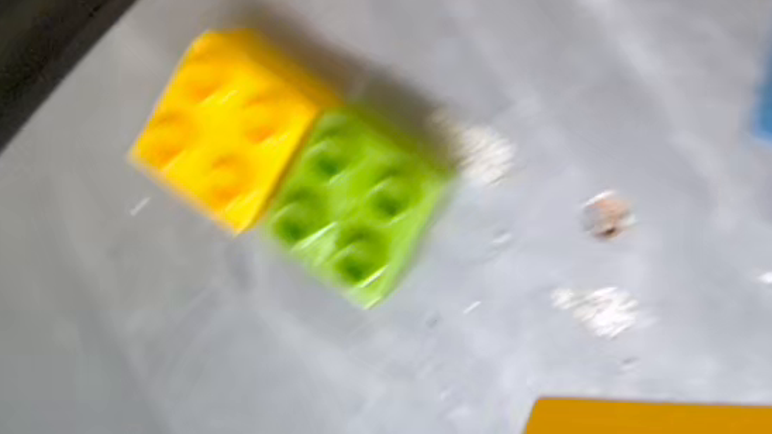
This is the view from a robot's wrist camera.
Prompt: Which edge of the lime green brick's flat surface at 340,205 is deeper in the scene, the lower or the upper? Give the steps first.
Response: Normal (right, down, forward): [-0.31, 0.24, -0.92]
Result: the lower edge

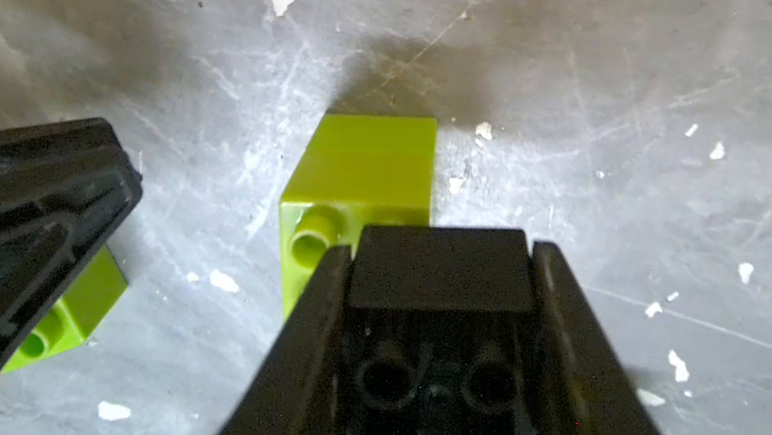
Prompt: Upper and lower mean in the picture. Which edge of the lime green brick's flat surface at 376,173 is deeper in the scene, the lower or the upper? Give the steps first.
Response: Normal (right, down, forward): [0.06, -0.86, -0.51]
Result: the upper edge

